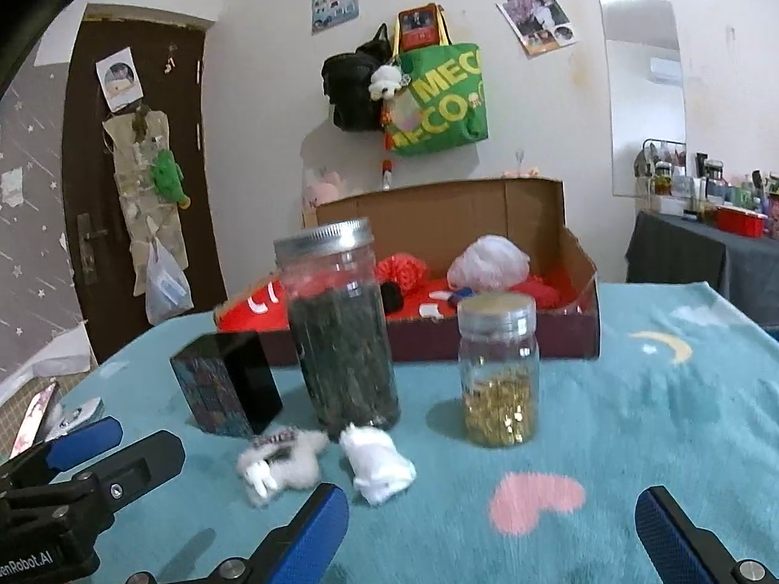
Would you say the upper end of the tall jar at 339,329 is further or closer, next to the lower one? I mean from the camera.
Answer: closer
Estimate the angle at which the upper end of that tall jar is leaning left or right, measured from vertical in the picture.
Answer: 8 degrees left
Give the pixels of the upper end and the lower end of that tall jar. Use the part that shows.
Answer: 328,223 and 357,434
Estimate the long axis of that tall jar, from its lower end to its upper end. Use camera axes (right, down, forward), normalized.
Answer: (-0.08, -0.97, -0.22)
